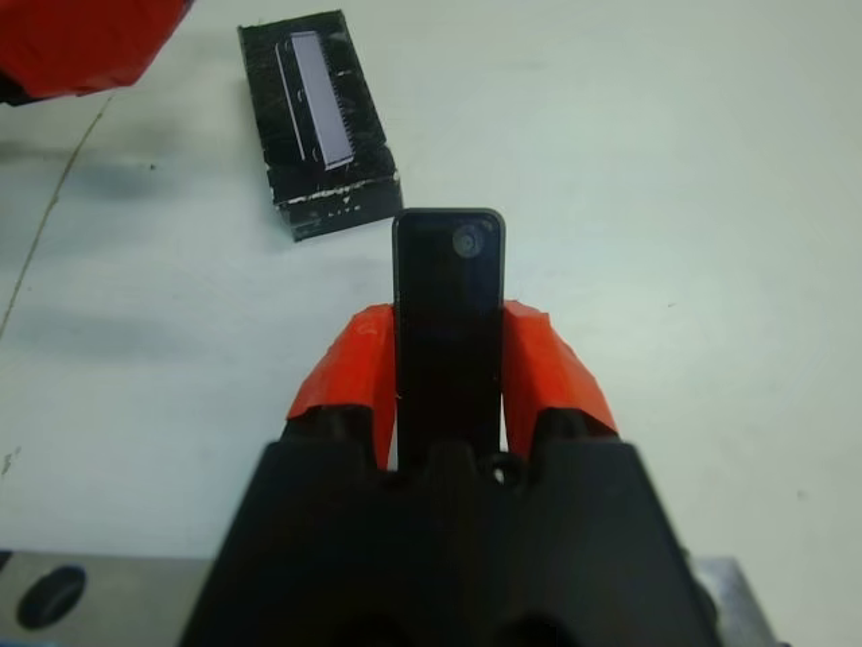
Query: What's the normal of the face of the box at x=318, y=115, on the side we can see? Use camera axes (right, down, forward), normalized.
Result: [-0.01, -0.37, -0.93]
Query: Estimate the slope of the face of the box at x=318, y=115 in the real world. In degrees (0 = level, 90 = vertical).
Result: 2°
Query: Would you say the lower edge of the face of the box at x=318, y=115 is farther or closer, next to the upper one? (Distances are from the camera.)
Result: Closer
